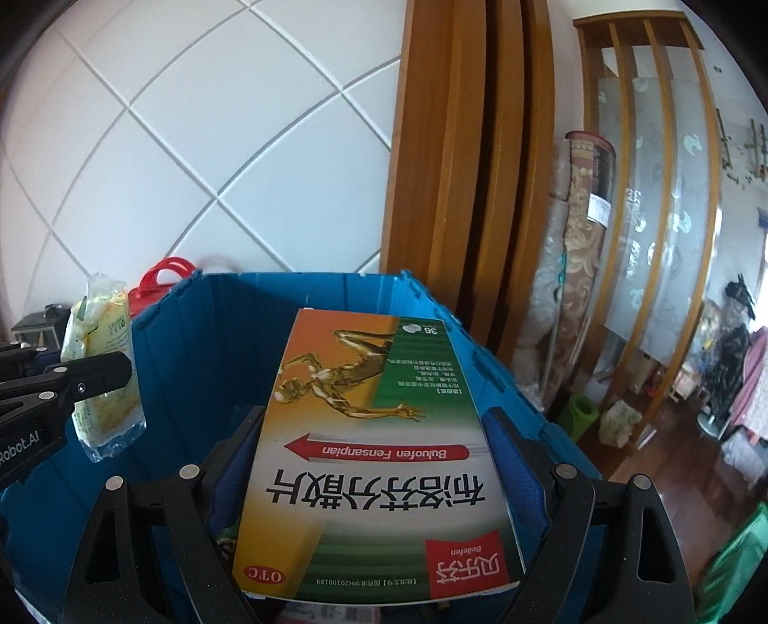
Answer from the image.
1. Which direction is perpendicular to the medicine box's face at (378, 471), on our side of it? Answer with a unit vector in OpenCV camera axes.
(0.11, -0.86, -0.50)
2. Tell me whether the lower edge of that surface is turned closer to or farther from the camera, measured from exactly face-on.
Closer to the camera.
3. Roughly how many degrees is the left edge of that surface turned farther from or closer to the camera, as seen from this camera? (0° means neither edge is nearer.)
Closer to the camera by 7°.
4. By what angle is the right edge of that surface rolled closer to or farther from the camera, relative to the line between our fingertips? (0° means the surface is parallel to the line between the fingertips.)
Farther from the camera by 5°.
